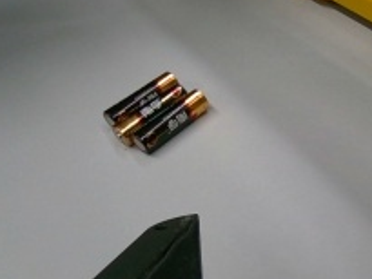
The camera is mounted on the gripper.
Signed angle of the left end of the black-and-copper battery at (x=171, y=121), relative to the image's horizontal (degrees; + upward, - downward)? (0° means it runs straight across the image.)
-36
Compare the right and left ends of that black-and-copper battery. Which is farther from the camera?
the right end
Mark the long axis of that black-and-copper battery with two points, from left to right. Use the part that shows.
(x=137, y=146) and (x=205, y=97)
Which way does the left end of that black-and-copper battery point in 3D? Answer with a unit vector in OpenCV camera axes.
[-0.75, 0.59, -0.30]
